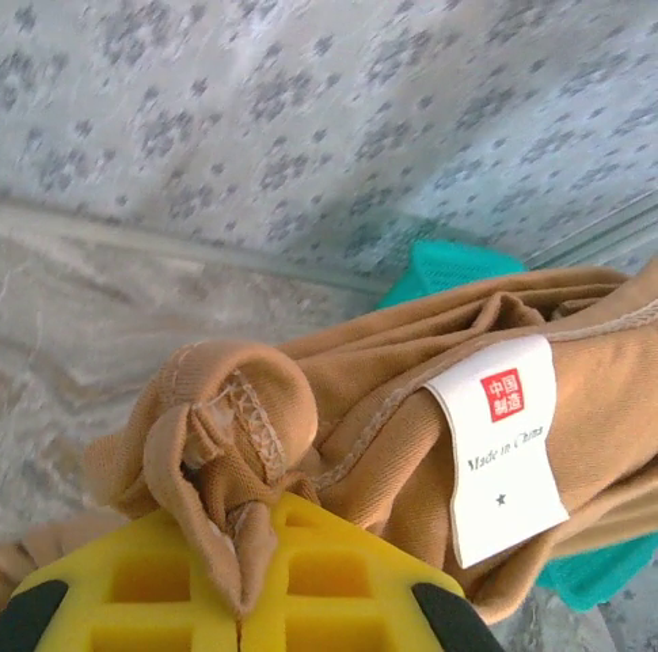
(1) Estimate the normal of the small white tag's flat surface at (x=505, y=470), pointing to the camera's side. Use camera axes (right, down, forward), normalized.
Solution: x=0.51, y=0.09, z=-0.86
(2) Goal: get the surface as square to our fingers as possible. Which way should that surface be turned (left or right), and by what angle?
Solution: turn it left by 22°
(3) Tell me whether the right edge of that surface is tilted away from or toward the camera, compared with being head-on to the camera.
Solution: away from the camera
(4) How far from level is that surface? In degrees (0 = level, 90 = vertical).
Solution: 35°
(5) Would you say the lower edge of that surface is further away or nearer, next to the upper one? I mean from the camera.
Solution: further away
